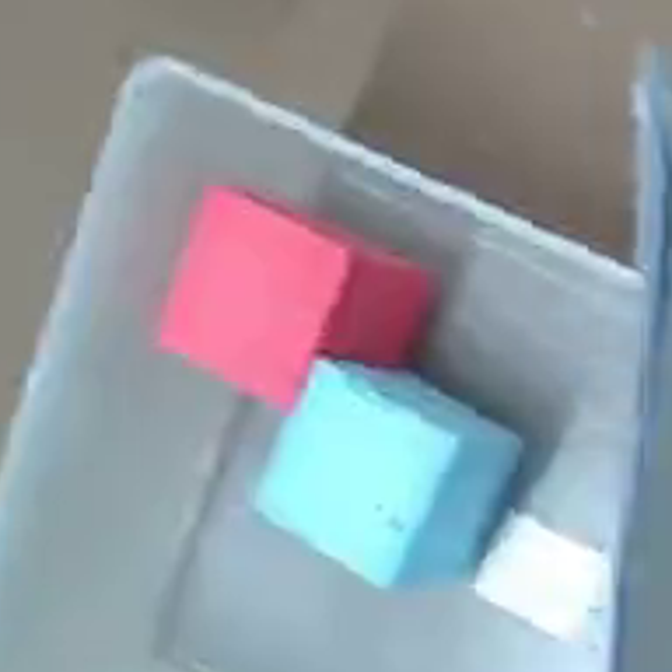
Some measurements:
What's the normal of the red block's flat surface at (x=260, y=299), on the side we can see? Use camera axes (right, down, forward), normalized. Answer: (-0.52, -0.07, -0.85)
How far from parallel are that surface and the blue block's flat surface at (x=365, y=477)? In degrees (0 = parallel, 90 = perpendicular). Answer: 1 degree
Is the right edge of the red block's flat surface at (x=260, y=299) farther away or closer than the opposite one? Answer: closer
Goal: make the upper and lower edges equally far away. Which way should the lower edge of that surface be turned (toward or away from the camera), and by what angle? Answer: turn it 6 degrees away from the camera
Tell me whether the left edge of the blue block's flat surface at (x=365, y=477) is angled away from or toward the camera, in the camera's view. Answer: away from the camera
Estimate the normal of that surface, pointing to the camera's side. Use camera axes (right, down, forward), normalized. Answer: (-0.50, -0.08, -0.86)
